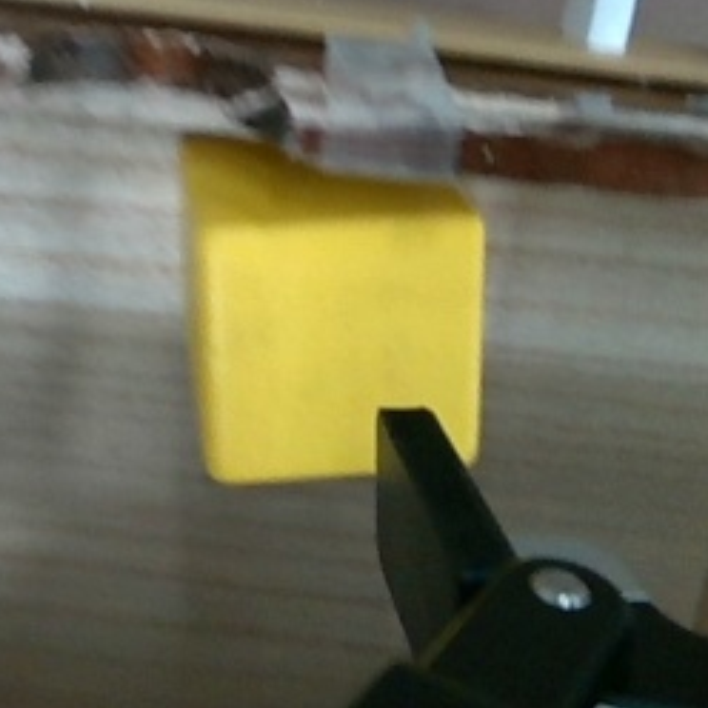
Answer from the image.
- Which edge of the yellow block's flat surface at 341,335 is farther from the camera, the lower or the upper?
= Lower.
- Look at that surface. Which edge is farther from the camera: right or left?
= Right.
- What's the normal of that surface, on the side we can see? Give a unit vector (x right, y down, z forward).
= x=0.21, y=0.45, z=-0.87
